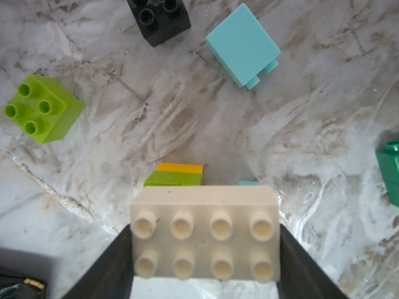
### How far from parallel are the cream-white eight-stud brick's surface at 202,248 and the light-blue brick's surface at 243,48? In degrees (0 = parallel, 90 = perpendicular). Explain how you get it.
Normal (right, down, forward): [-0.10, 0.10, -0.99]
Other normal: [-0.07, 0.19, -0.98]
Result: 5°

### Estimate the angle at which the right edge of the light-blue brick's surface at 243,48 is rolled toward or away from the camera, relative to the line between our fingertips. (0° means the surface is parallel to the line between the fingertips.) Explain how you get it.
Normal (right, down, forward): [-0.07, 0.19, -0.98]
Line between the fingertips: [1.00, 0.01, -0.03]
Result: 2° toward

